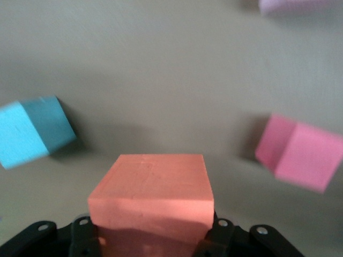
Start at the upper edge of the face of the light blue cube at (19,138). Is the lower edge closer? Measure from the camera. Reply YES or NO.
NO
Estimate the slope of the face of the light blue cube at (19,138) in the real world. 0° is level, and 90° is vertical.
1 degree
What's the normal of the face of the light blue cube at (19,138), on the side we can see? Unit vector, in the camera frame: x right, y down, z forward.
x=-0.03, y=0.26, z=-0.96
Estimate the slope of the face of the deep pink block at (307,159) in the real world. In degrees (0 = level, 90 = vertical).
1 degree
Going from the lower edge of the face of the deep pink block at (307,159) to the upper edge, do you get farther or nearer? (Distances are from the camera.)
Nearer
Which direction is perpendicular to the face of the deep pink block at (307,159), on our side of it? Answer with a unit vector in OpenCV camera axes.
x=-0.04, y=0.26, z=-0.96
